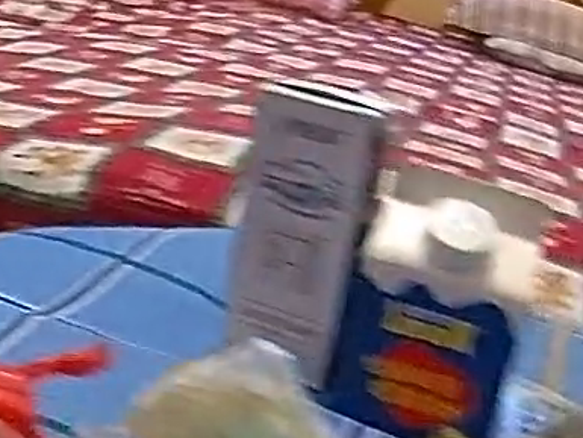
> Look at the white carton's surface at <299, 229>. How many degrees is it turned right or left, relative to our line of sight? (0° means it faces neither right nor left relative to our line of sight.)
22° left
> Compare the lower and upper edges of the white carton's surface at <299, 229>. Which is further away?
the lower edge
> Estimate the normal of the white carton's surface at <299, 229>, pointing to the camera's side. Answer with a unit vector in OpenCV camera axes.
x=-0.38, y=0.20, z=-0.90
